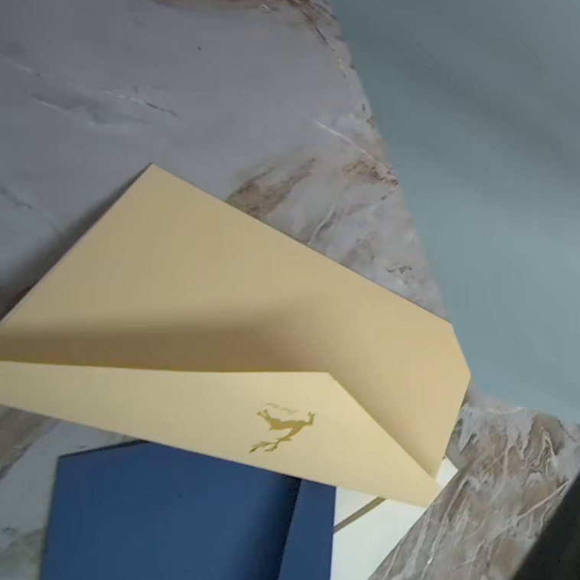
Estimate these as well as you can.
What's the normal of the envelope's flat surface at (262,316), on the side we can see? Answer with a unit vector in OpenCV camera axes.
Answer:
[0.29, 0.04, -0.95]
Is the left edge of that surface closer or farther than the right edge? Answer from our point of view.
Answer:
Closer.
